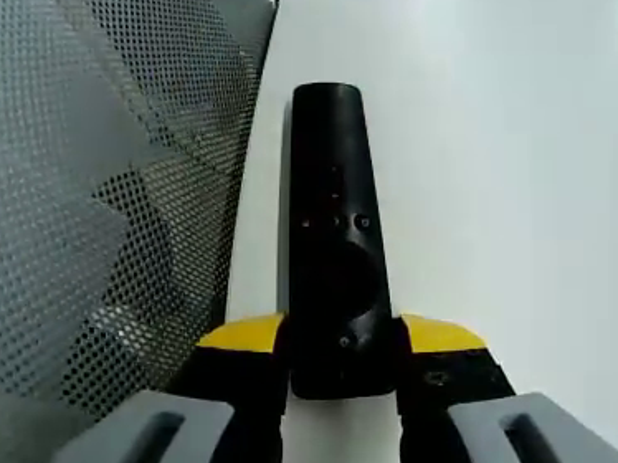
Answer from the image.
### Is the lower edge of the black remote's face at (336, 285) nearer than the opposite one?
Yes

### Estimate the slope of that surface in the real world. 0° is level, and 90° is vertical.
3°

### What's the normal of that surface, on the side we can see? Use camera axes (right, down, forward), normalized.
x=-0.08, y=-0.39, z=-0.92

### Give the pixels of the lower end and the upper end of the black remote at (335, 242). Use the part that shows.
(342, 398) and (330, 83)

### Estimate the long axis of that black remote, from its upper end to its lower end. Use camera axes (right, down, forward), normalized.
x=0.00, y=0.92, z=-0.39

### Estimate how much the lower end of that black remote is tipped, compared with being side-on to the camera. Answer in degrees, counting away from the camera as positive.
-26

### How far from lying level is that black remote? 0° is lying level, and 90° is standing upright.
3°

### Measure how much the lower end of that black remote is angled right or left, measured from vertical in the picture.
2° right

